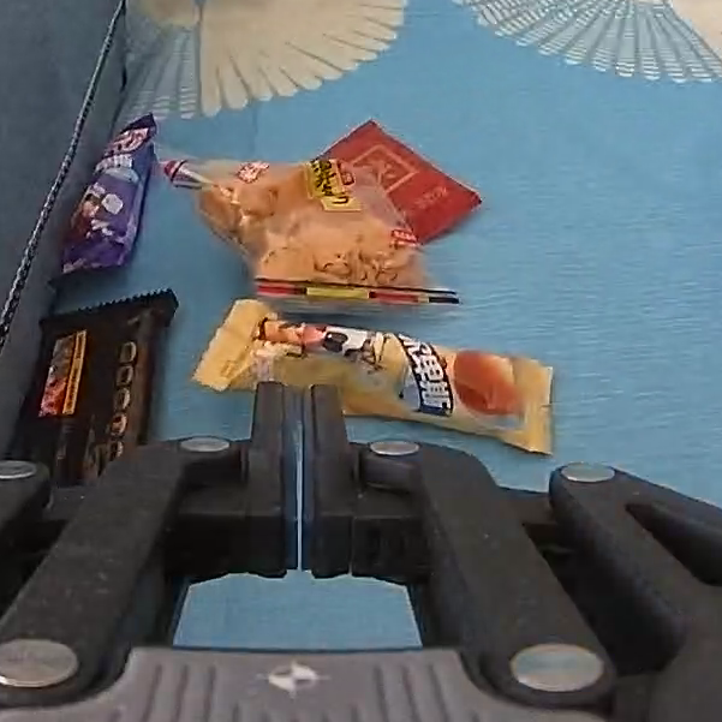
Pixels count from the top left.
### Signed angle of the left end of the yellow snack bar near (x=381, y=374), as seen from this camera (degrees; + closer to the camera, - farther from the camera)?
5

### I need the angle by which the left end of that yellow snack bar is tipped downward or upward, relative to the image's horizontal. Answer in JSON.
{"direction": "up", "degrees": 13}

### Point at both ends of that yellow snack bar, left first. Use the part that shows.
(x=204, y=332) and (x=560, y=412)

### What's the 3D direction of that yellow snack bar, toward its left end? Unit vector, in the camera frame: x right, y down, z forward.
(-0.97, -0.23, -0.06)

